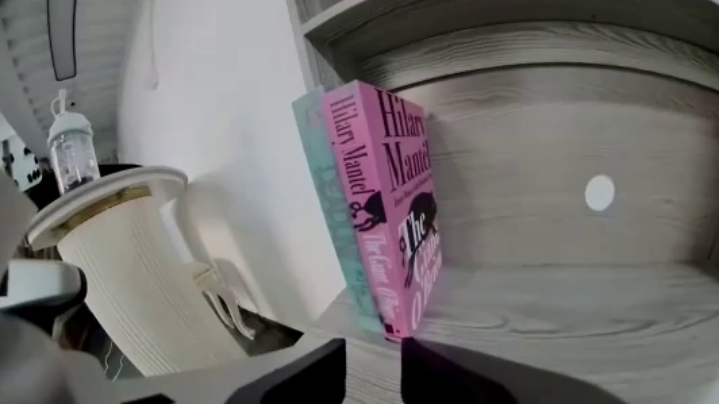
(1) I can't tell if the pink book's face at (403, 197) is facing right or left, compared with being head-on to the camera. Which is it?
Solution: Right.
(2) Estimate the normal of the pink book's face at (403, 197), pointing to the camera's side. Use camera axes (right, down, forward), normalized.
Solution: x=0.83, y=-0.08, z=-0.56
